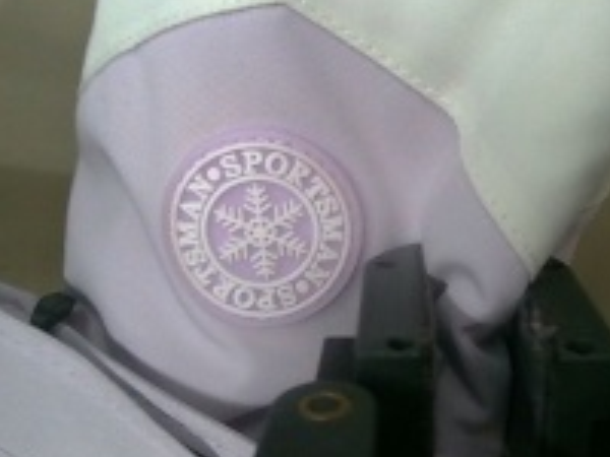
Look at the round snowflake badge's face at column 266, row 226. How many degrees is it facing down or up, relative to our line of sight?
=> Up by 4 deg.
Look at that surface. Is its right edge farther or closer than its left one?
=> Closer.
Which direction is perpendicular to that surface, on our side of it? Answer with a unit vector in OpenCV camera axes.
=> (-0.22, -0.07, -0.97)
